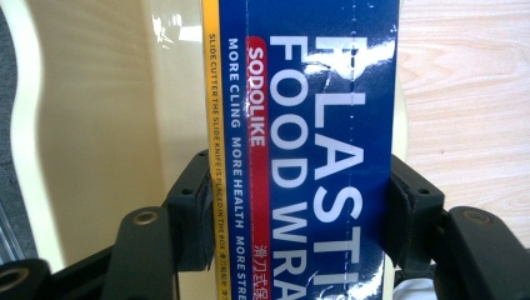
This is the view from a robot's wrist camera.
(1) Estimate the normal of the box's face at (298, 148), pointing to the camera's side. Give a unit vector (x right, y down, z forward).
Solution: x=0.06, y=0.20, z=-0.98
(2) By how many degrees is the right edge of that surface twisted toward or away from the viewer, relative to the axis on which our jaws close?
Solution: away by 3°
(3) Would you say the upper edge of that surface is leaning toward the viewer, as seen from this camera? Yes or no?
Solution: yes
